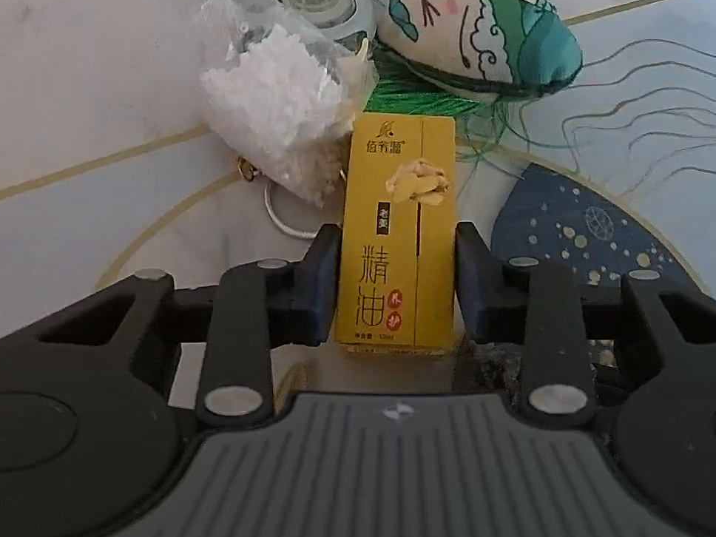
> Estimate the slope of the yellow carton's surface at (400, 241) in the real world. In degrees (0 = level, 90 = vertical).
5°
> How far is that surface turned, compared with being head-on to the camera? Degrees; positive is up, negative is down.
20
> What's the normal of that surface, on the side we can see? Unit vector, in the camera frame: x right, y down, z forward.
(-0.02, -0.30, -0.95)
